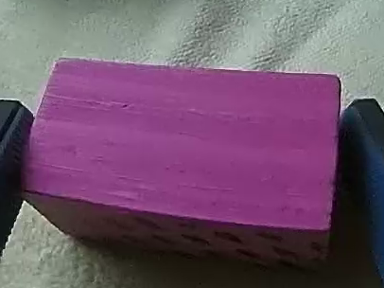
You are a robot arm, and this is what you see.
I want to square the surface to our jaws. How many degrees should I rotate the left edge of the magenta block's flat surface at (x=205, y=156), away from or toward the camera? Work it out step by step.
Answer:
Normal (right, down, forward): x=-0.16, y=-0.32, z=-0.93
Line between the fingertips: x=1.00, y=0.00, z=0.00
Result: Turn it 10 degrees toward the camera
